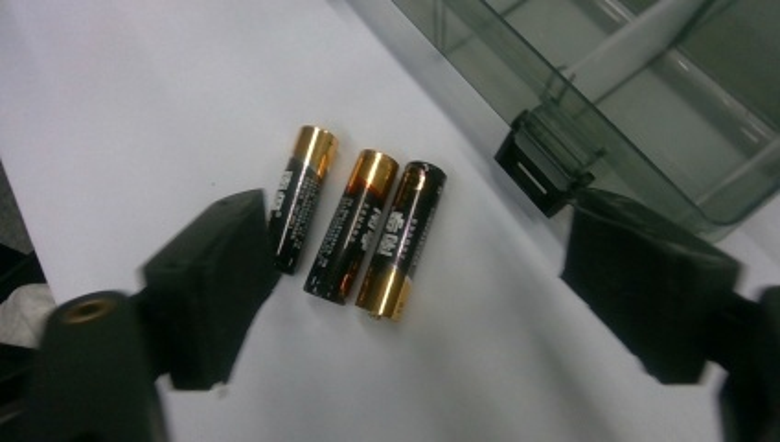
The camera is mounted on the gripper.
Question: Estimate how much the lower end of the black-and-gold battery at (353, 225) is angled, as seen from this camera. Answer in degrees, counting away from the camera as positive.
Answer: -7

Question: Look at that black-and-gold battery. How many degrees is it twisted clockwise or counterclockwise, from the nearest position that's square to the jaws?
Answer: Clockwise by 23 degrees.

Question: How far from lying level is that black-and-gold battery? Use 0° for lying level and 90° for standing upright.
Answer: 2 degrees.

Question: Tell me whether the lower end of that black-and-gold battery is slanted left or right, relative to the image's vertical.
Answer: Left.

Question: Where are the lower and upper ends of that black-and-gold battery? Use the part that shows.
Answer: (324, 298) and (382, 153)

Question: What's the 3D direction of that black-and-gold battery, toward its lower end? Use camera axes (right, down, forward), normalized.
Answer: [-0.36, 0.92, -0.16]

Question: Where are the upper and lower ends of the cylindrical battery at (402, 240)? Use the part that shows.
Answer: (429, 164) and (376, 317)

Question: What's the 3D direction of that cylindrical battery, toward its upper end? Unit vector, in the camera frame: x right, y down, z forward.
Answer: [0.33, -0.93, 0.16]

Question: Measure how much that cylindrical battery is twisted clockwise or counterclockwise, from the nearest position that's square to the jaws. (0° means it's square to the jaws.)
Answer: Clockwise by 21 degrees.

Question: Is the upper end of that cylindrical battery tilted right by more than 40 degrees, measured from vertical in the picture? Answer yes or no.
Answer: No.

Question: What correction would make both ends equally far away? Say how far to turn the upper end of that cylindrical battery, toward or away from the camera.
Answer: Turn it toward the camera by 7 degrees.

